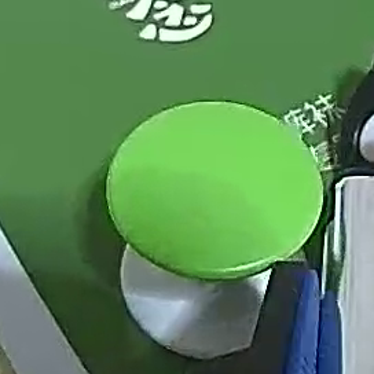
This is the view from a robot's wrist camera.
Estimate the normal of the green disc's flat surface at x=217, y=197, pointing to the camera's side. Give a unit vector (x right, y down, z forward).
x=0.00, y=-0.56, z=-0.83
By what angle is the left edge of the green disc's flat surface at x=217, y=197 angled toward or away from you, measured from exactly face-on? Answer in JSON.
{"direction": "toward", "degrees": 2}
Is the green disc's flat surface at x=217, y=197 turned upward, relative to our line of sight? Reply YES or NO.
YES
